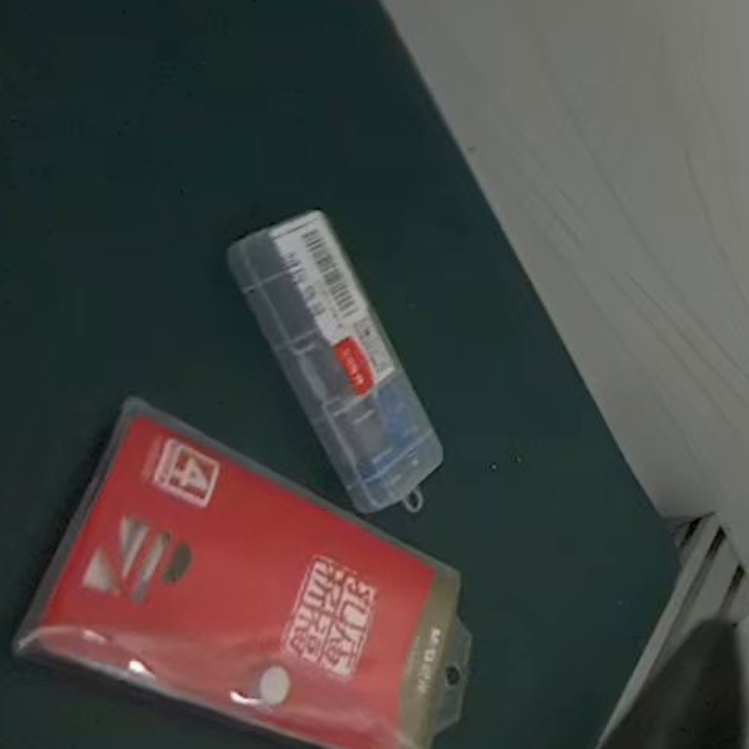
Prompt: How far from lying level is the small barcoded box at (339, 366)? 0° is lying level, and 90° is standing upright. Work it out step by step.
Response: Ends: upper (267, 227); lower (409, 501)
Axis, lower to upper (right, down, forward): [-0.46, -0.88, -0.13]
Up: [0.72, -0.29, -0.63]
Result: 1°

